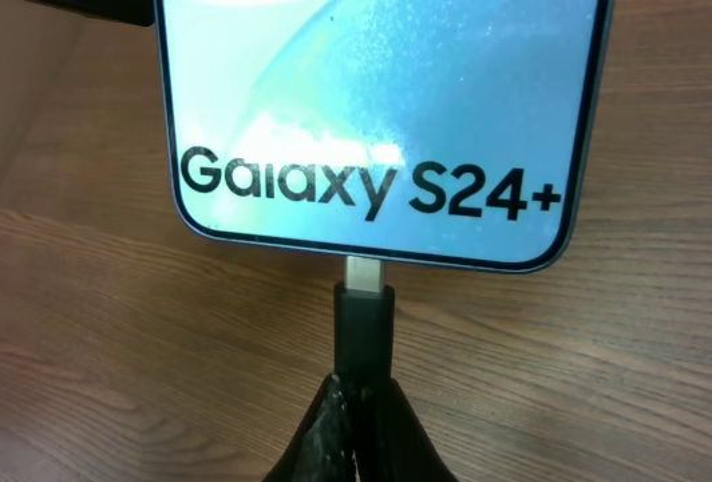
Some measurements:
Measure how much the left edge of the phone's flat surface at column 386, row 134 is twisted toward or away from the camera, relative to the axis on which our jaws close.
9° away from the camera
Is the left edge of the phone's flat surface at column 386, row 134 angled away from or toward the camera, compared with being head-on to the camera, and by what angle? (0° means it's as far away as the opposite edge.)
8° away from the camera
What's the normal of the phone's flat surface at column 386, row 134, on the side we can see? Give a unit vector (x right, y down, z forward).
(-0.20, 0.25, -0.95)
